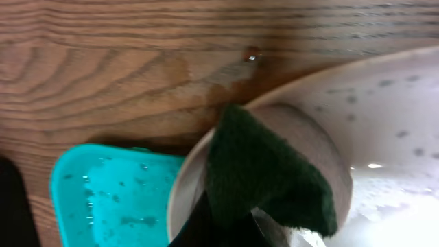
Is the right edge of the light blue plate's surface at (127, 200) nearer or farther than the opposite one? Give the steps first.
Normal (right, down, forward): (-0.29, 0.29, -0.91)
Result: Nearer
